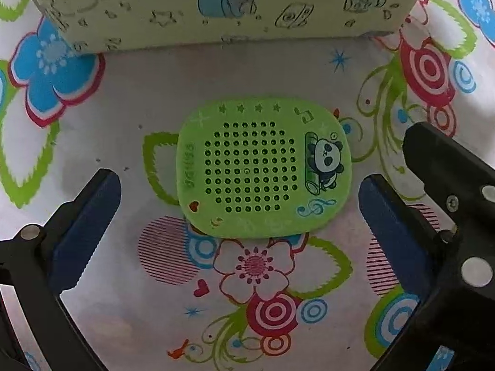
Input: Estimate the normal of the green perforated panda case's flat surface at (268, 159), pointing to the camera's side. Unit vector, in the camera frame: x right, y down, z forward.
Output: x=0.08, y=-0.03, z=-1.00
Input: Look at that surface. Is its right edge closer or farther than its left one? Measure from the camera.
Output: farther
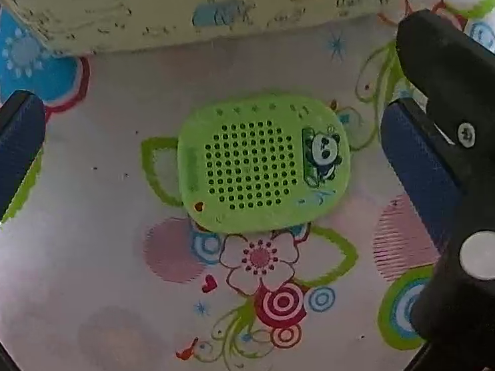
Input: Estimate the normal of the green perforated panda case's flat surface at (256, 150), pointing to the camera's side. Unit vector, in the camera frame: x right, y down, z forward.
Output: x=0.10, y=0.03, z=-0.99
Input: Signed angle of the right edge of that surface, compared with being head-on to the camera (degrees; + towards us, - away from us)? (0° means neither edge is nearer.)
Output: -7
